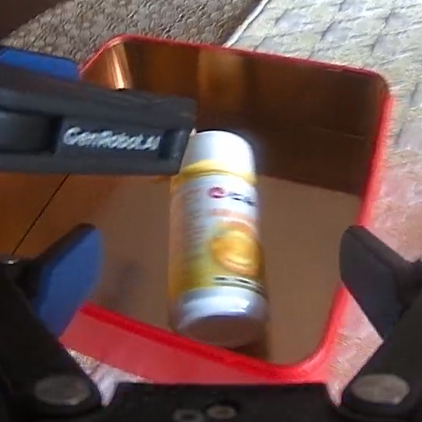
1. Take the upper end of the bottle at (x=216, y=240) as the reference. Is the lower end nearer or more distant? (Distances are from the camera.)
Nearer.
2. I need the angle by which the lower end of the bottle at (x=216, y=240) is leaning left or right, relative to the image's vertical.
1° right.
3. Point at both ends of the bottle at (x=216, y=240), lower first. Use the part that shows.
(x=219, y=348) and (x=213, y=131)
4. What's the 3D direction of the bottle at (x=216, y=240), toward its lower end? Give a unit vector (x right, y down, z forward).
(0.01, 0.79, -0.62)
